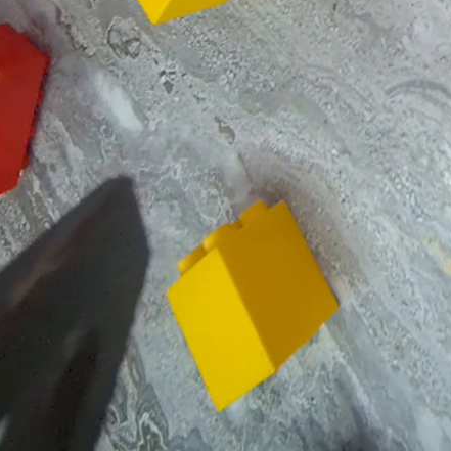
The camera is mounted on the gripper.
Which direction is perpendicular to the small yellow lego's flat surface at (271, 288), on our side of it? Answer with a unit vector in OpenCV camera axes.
[0.47, -0.36, -0.81]

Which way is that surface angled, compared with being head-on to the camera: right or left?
right

